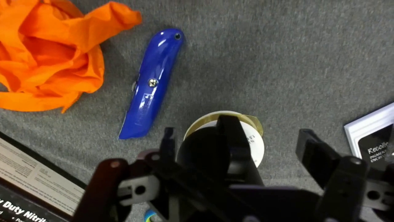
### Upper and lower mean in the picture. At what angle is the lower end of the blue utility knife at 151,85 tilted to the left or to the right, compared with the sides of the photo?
left by 18°

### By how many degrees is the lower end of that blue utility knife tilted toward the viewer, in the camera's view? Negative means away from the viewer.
-24

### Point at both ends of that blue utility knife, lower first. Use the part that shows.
132,142 and 170,25

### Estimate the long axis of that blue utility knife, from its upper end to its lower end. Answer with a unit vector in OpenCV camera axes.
(-0.37, 0.83, 0.41)

